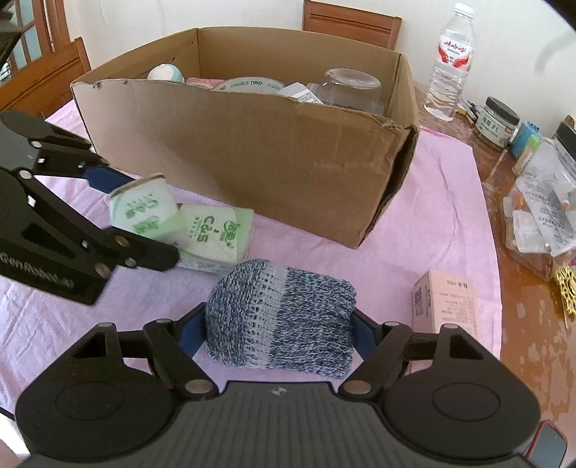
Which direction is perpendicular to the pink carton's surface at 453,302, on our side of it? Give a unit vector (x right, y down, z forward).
(0.06, -0.65, -0.76)
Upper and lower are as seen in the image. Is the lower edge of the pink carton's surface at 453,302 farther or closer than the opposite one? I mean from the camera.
closer
